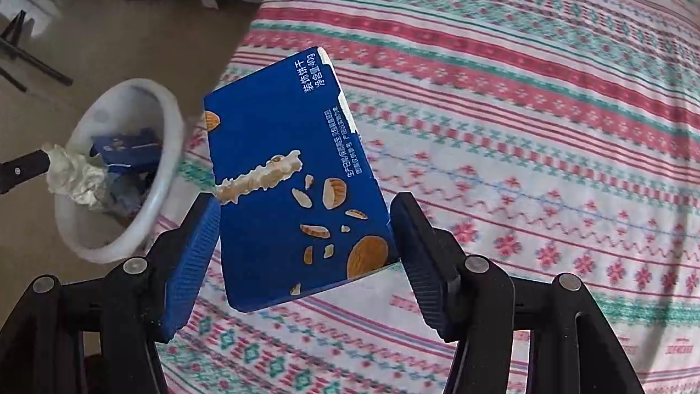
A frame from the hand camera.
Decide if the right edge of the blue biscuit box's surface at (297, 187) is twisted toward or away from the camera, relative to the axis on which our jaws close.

toward the camera

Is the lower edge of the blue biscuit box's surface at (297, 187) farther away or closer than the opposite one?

closer

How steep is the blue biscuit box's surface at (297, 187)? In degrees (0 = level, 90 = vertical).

3 degrees

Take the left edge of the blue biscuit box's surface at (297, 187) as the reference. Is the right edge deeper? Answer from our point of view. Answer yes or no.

no

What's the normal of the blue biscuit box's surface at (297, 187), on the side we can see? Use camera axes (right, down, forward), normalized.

(-0.10, -0.23, -0.97)

